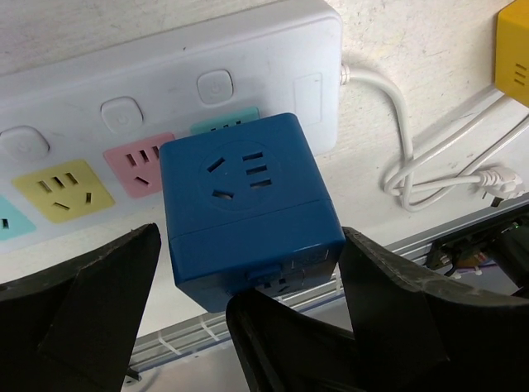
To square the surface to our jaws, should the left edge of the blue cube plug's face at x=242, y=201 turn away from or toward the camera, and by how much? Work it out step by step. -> Normal (right, down, forward): [-0.06, -0.50, -0.86]
Line between the fingertips: [1.00, 0.00, 0.01]
Result: Turn it 4 degrees toward the camera
